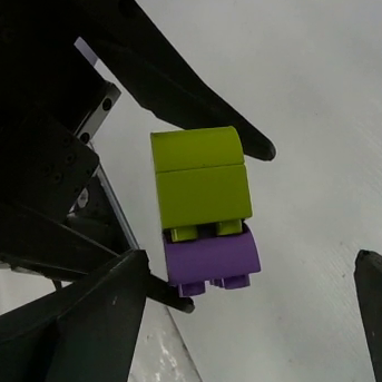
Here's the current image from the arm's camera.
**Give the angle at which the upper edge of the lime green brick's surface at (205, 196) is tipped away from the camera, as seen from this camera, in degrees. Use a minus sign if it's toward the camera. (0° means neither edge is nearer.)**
7

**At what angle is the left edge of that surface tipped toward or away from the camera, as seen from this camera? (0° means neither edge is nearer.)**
toward by 3 deg

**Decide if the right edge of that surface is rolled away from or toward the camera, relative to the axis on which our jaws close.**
away

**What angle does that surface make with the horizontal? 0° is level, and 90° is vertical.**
51 deg

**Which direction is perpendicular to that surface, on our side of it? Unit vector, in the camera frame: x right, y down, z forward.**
[0.02, -0.13, -0.99]

